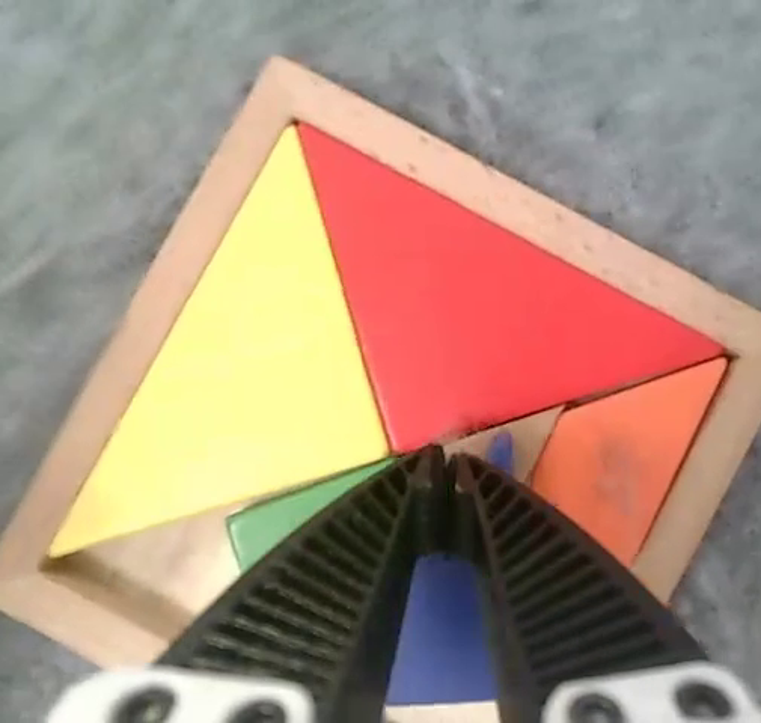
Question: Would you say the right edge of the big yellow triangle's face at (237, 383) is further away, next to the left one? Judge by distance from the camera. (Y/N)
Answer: N

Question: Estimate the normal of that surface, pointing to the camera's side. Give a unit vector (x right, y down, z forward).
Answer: (-0.17, -0.01, -0.99)

